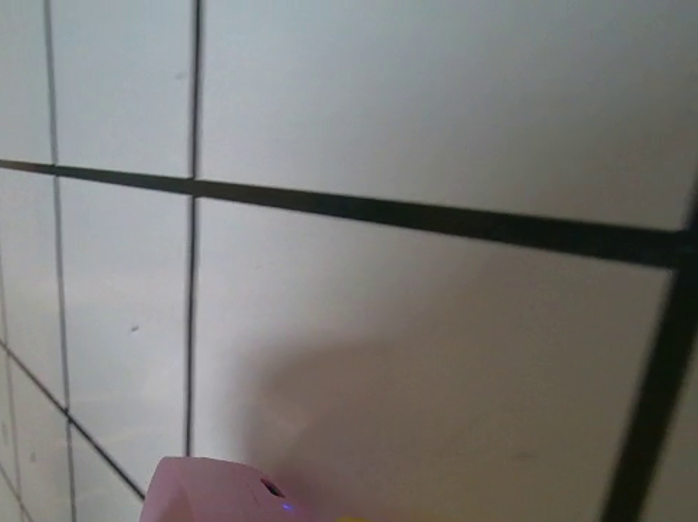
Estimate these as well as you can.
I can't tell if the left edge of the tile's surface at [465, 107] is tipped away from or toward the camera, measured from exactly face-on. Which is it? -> away
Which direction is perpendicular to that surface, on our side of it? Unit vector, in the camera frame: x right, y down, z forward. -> x=-0.69, y=0.05, z=-0.72
